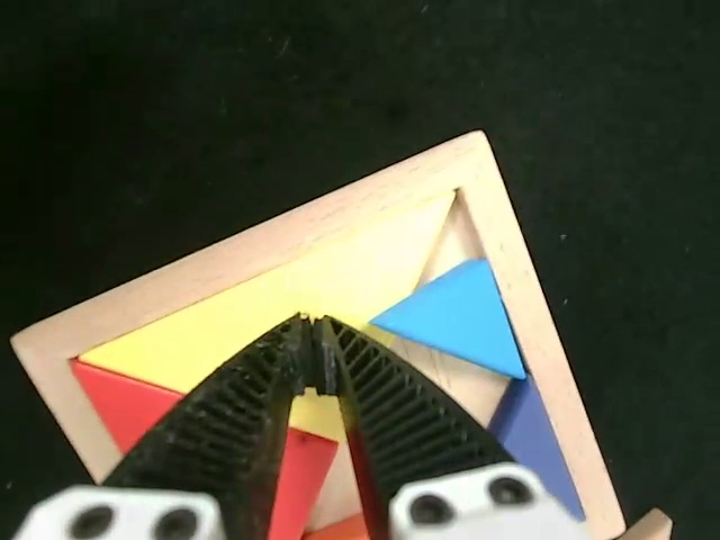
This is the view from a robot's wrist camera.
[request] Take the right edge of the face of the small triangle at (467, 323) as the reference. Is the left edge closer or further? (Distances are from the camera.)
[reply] closer
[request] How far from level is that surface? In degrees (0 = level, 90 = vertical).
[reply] 5 degrees
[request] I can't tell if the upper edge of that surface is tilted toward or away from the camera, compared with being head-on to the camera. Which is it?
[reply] toward
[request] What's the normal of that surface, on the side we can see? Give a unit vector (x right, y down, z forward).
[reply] x=0.18, y=0.15, z=-0.97
